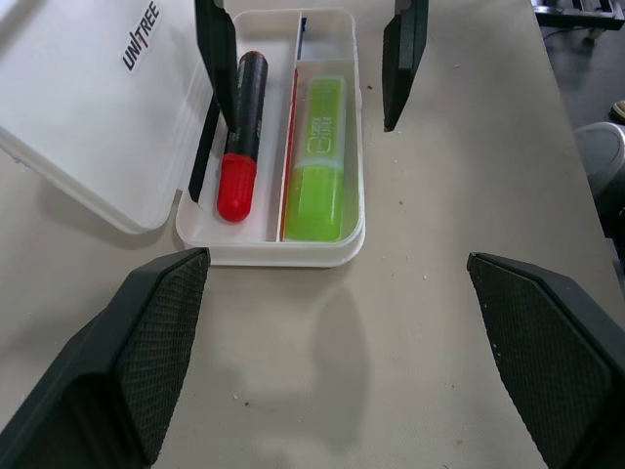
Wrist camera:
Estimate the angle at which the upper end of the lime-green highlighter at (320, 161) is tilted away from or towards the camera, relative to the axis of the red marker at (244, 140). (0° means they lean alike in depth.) 4 degrees away
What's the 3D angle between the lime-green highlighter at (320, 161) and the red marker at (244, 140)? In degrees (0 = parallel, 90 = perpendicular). 5 degrees
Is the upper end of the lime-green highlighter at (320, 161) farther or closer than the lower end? farther
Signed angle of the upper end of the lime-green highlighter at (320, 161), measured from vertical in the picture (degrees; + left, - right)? -7
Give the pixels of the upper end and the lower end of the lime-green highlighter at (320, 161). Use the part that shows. (329, 74) and (310, 242)
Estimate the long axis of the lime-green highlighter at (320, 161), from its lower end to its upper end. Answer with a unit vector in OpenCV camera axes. x=0.10, y=-0.84, z=0.53
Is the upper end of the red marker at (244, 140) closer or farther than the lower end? farther
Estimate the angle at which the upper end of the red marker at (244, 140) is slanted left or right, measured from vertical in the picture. 9 degrees right
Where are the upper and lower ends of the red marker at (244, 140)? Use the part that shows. (258, 52) and (232, 222)
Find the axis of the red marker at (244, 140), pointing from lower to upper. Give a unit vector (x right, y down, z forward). x=0.03, y=-0.88, z=0.48
